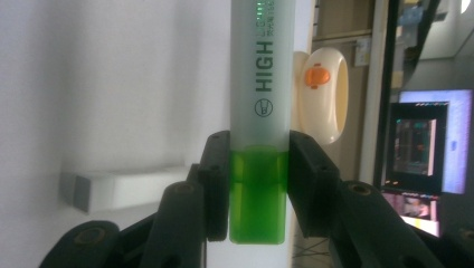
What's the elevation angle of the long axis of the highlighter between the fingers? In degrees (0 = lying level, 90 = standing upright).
0 degrees.
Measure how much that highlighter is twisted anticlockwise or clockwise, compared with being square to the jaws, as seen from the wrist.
Clockwise by 2 degrees.
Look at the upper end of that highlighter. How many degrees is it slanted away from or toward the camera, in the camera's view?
Toward the camera by 4 degrees.
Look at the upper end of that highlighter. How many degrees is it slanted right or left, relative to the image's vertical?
Right by 3 degrees.
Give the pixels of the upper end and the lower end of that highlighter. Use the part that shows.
x=265, y=0 and x=254, y=244
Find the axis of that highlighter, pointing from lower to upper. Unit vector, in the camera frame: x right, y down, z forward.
x=0.03, y=-0.99, z=-0.10
